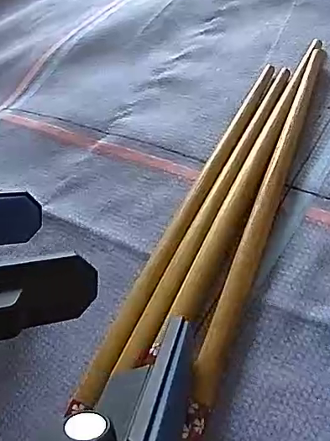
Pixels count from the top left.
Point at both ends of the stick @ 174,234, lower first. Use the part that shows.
80,403 and 274,67
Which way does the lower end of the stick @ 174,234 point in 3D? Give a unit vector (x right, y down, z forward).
(-0.46, 0.76, -0.46)
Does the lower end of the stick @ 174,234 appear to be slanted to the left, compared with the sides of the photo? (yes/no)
yes
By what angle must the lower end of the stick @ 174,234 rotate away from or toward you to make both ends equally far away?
turn it away from me by 31°
